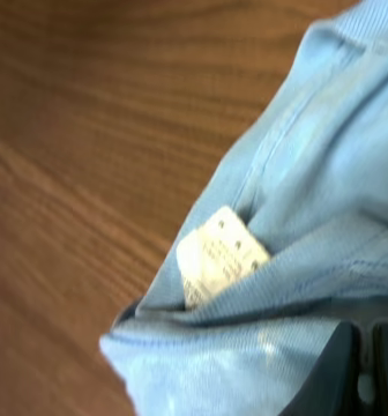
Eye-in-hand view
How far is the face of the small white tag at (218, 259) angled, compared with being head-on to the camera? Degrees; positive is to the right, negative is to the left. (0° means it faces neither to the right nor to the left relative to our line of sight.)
-29
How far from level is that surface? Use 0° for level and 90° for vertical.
11 degrees
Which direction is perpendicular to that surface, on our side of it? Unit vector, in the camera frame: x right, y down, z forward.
[-0.53, -0.17, -0.83]
